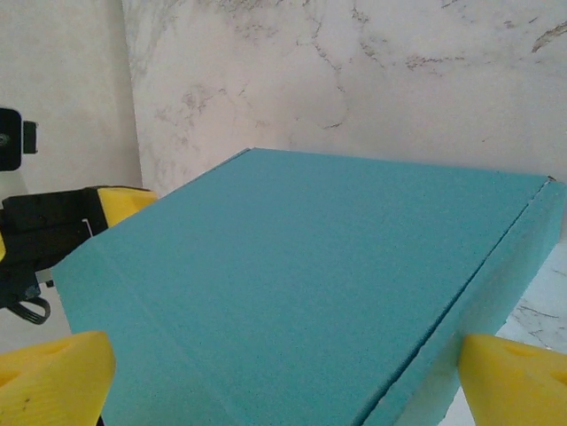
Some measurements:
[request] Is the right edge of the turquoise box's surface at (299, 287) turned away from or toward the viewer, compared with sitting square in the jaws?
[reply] toward the viewer
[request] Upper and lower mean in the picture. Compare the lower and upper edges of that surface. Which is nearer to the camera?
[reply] the lower edge
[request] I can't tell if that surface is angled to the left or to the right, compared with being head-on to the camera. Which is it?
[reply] to the left
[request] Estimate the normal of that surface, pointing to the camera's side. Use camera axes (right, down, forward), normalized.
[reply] (-0.27, -0.84, -0.47)
